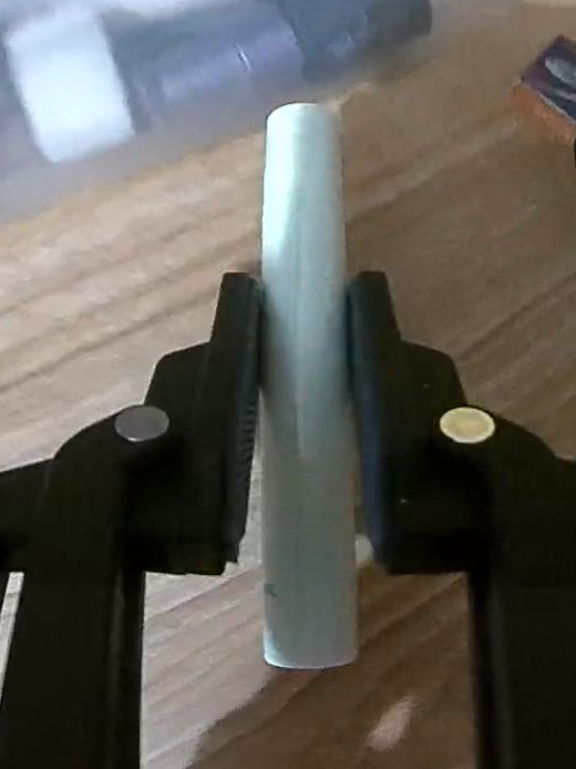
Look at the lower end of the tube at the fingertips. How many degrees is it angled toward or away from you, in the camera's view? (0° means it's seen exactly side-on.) toward me by 11 degrees
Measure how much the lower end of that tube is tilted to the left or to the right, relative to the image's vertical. to the right by 1 degree
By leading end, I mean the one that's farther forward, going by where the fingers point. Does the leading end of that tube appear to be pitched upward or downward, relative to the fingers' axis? upward
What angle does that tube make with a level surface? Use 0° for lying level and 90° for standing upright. 6 degrees
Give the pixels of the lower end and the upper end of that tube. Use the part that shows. <314, 671> and <302, 104>
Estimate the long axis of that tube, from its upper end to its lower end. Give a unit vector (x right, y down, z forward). (0.01, 0.98, -0.18)
